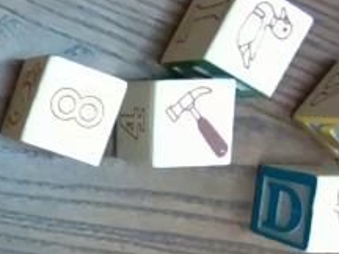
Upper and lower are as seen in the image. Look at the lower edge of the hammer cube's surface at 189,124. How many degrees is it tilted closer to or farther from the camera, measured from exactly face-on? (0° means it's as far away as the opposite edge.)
5° farther
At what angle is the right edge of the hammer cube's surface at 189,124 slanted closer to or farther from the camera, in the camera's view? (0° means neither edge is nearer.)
33° farther
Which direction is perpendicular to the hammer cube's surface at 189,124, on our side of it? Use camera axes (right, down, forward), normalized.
x=0.51, y=0.08, z=-0.85
